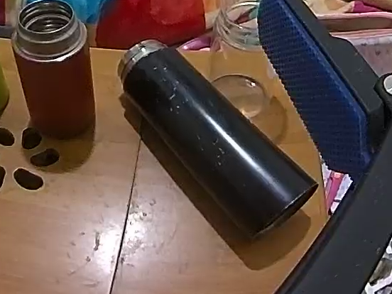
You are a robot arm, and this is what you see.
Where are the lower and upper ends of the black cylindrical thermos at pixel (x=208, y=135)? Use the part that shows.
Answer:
(x=289, y=216) and (x=129, y=49)
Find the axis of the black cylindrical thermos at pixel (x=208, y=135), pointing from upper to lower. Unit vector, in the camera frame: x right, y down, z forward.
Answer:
[0.60, 0.70, -0.39]
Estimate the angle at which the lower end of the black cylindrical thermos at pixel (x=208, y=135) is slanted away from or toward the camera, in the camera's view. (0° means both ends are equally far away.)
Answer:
toward by 25°
